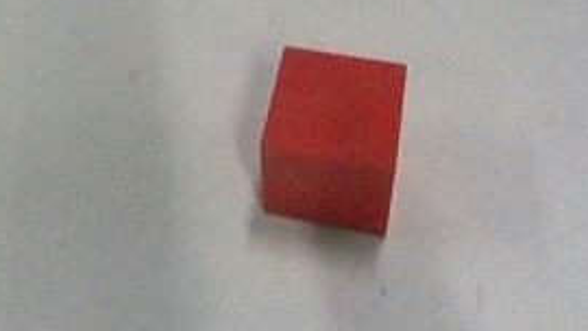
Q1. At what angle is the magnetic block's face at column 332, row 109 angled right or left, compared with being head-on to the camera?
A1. 2° right

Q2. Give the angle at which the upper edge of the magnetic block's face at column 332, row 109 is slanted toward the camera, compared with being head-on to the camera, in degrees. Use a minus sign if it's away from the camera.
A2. -34

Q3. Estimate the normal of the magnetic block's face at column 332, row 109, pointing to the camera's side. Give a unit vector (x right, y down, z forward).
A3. (0.00, -0.50, -0.86)

